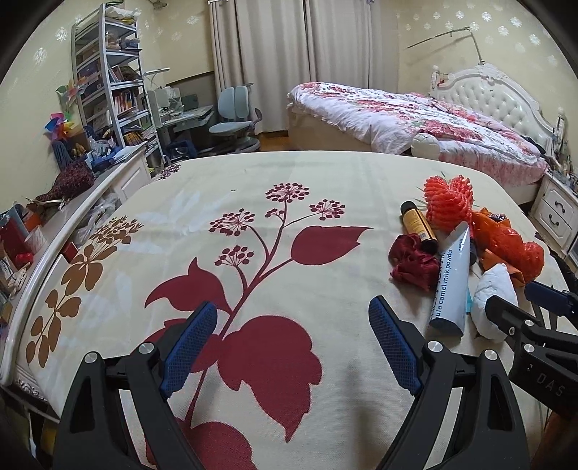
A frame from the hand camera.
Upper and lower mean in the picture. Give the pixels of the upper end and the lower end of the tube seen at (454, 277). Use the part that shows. (459, 221) and (442, 333)
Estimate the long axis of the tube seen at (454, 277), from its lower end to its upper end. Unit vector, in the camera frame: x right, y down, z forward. x=0.50, y=-0.74, z=0.44
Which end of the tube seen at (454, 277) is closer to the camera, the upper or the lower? Lower.
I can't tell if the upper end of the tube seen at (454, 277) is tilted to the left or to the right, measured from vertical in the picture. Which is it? Right.
